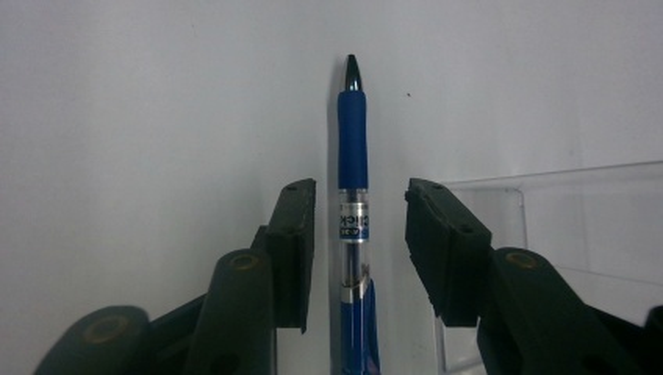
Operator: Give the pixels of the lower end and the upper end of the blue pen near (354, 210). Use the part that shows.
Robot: (357, 374) and (351, 55)
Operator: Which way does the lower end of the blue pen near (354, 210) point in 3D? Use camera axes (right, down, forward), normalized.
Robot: x=0.02, y=1.00, z=-0.05
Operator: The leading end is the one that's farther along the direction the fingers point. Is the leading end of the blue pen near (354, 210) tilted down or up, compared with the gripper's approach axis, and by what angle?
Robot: 69 degrees up
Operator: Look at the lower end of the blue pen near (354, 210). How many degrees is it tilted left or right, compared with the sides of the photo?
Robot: 1 degree right
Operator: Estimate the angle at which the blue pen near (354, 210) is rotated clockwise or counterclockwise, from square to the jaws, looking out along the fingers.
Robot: 1 degree counterclockwise
